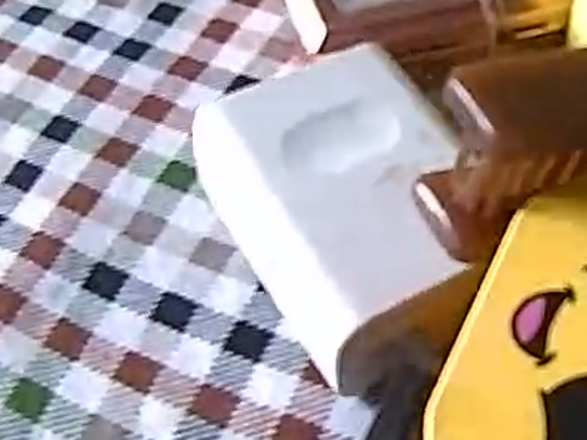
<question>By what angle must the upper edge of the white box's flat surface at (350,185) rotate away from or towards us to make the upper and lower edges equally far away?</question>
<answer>turn it towards us by 38°</answer>
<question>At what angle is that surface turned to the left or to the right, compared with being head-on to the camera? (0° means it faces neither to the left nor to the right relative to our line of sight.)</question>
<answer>left by 1°</answer>
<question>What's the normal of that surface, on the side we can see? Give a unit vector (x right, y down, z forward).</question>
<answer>x=-0.06, y=-0.59, z=-0.81</answer>
